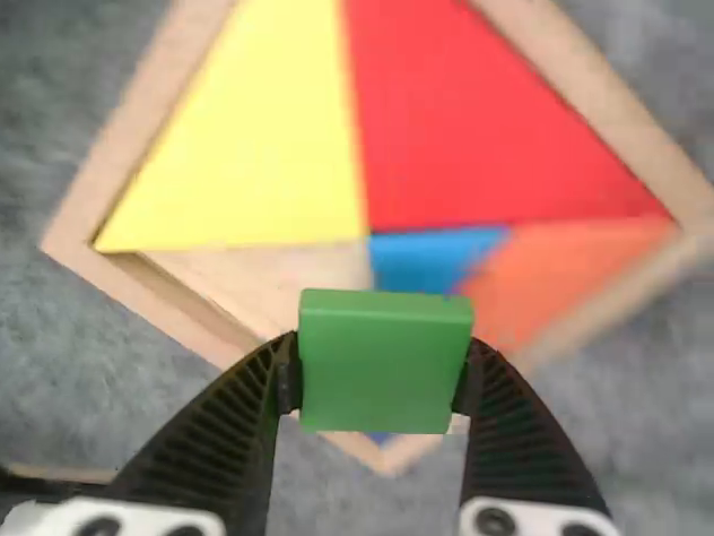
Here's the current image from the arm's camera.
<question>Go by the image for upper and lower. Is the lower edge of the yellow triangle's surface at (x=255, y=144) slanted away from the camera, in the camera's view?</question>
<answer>yes</answer>
